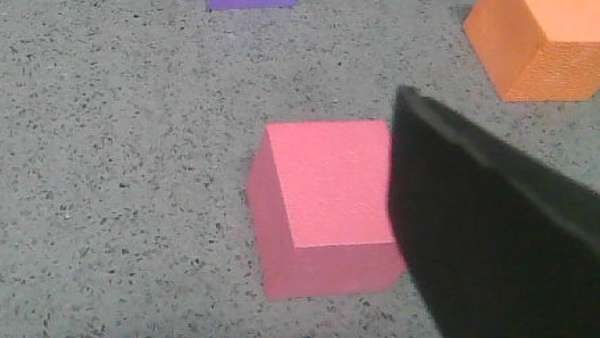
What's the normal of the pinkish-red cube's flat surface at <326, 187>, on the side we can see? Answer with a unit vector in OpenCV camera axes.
x=0.22, y=-0.48, z=-0.85
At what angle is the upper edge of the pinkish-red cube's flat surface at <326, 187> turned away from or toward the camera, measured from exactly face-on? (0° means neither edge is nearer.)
away by 29°
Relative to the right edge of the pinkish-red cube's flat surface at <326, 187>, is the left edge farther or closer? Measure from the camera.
closer
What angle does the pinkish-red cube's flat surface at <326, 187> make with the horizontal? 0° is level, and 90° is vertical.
1°
